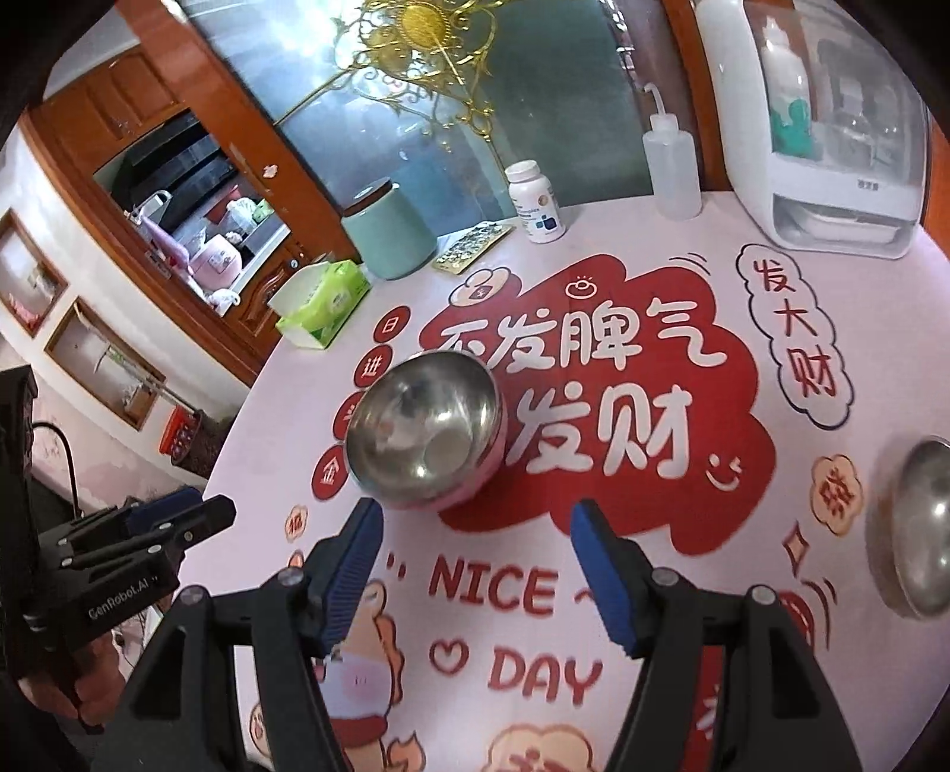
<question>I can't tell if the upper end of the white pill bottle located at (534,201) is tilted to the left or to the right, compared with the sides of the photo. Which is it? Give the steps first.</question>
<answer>Ends: upper (518,161); lower (548,242)
Result: left</answer>
